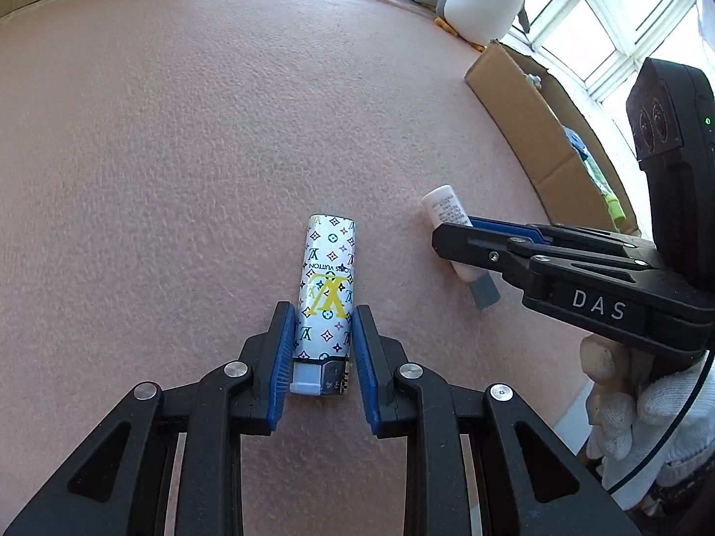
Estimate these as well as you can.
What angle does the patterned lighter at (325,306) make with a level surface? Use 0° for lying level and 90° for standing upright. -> 1°.
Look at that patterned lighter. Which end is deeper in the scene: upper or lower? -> Upper.
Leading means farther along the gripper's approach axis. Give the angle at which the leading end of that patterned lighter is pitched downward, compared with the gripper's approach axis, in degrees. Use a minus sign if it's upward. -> -47
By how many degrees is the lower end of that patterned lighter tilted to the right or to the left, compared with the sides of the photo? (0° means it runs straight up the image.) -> Left by 4°.
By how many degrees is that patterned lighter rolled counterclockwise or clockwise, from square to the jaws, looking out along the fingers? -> CW by 5°.
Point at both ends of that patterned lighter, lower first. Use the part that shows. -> (319,396) and (331,215)
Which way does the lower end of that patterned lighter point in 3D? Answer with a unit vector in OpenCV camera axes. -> x=-0.02, y=0.93, z=-0.37
